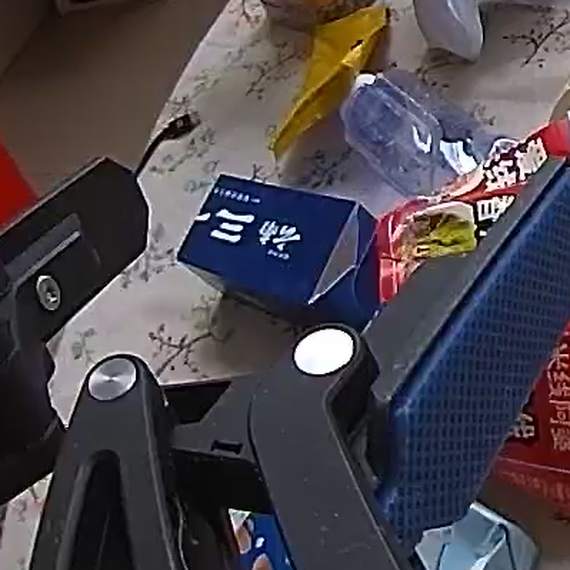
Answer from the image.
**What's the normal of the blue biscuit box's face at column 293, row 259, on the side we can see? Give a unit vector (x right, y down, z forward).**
x=-0.56, y=-0.52, z=-0.64

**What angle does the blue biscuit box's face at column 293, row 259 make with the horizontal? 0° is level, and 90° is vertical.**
5°

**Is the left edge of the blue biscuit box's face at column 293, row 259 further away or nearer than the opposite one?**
further away

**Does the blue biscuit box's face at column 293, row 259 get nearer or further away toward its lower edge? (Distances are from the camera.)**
nearer

